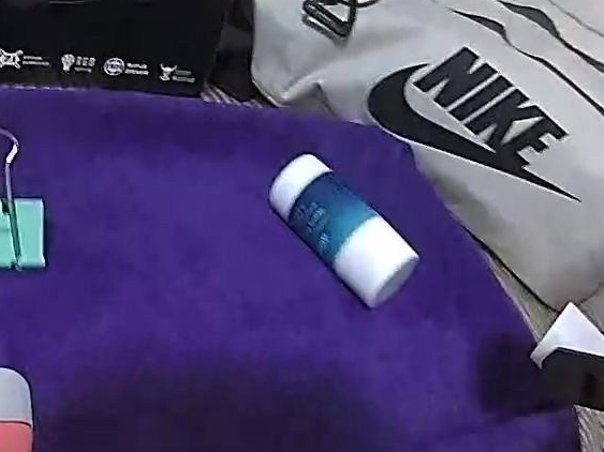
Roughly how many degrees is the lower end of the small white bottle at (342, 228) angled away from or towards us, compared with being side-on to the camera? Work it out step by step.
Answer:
Ends: lower (399, 288); upper (282, 170)
Axis, upper to lower (right, down, forward): (0.68, 0.66, -0.33)
Result: 17 degrees towards.
